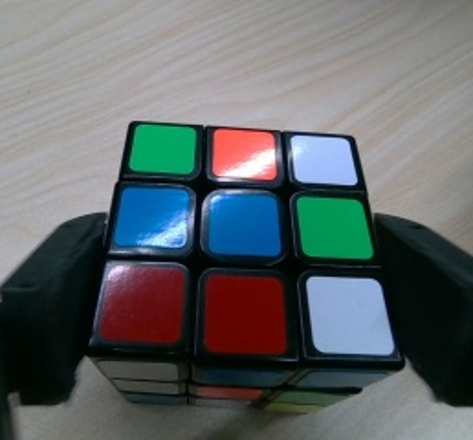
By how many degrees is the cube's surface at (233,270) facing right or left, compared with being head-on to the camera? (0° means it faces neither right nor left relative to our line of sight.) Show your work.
Normal (right, down, forward): [0.10, -0.50, -0.86]
Result: 6 degrees right

